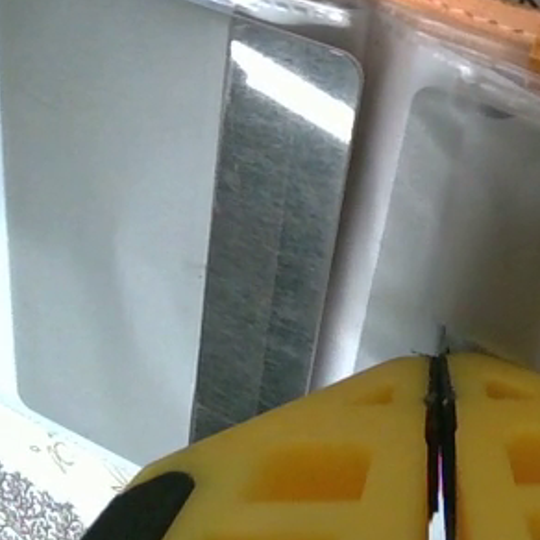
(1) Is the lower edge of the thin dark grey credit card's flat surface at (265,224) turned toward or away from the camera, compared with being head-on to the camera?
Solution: Away
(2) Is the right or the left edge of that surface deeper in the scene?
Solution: Left
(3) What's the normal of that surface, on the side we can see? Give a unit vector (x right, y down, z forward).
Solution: x=-0.49, y=0.49, z=-0.72
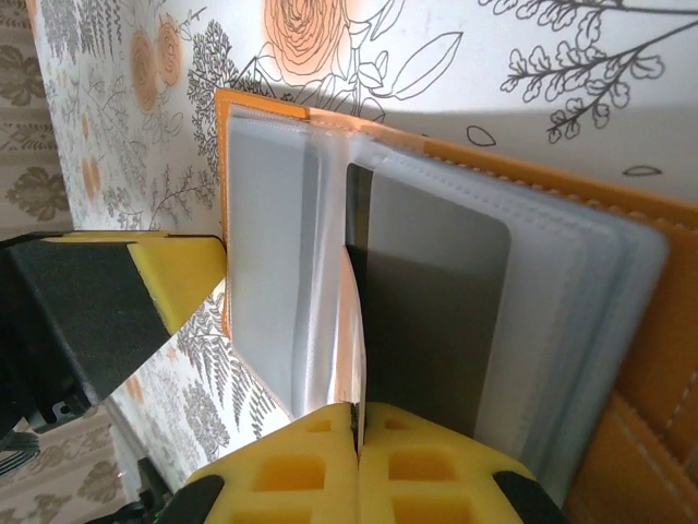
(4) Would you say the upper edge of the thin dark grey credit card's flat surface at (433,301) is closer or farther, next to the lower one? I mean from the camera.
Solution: Closer
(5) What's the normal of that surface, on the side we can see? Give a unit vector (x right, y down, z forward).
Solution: x=-0.79, y=0.16, z=-0.59
